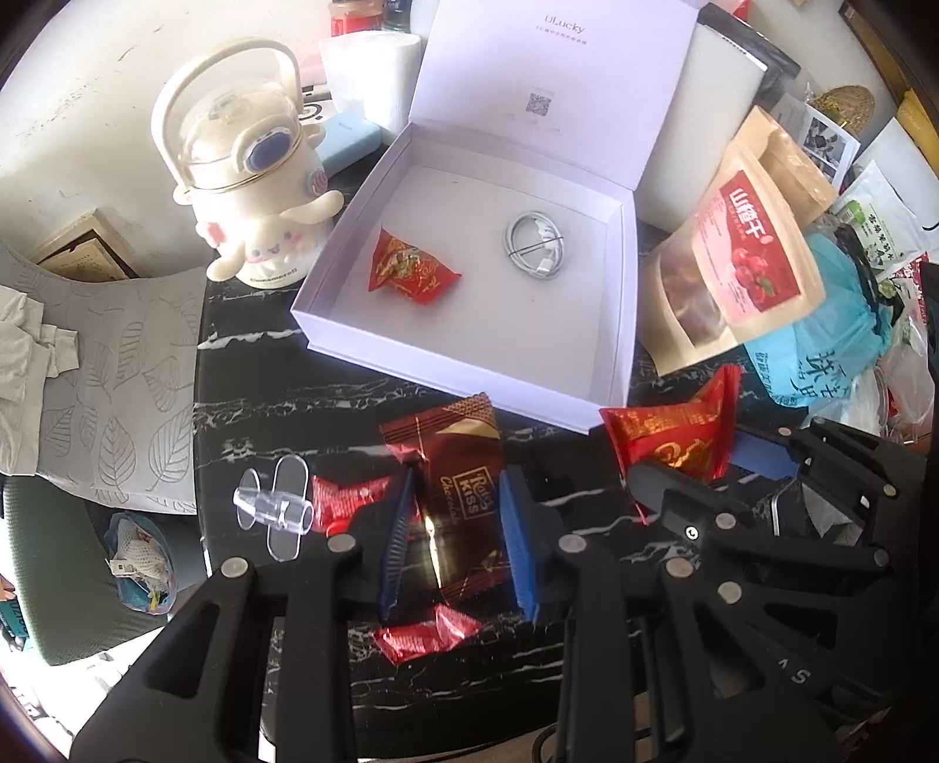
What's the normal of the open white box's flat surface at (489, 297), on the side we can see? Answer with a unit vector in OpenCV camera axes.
(0.14, -0.27, -0.95)
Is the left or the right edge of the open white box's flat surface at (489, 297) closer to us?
Left.
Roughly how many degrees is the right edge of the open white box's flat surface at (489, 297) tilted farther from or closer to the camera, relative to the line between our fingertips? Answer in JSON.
{"direction": "farther", "degrees": 6}
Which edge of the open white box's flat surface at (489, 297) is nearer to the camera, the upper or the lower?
Lower.
